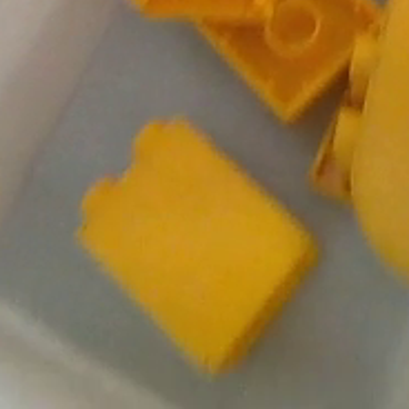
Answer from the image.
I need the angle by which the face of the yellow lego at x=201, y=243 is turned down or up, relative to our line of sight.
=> up by 2°
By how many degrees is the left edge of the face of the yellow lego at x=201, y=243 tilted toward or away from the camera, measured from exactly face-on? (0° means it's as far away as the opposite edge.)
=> away from the camera by 13°
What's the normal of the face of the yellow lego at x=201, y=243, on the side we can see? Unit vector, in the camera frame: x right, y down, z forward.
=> (-0.22, -0.08, -0.97)
